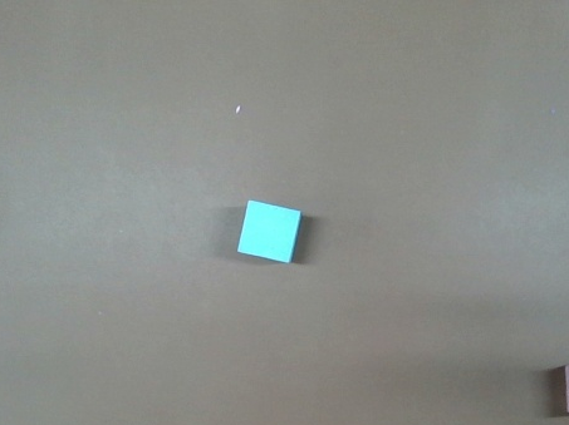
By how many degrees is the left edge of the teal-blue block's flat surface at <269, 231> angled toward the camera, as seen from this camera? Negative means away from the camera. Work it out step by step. Normal (right, down, forward): [-0.04, -0.09, -1.00]
Result: -4
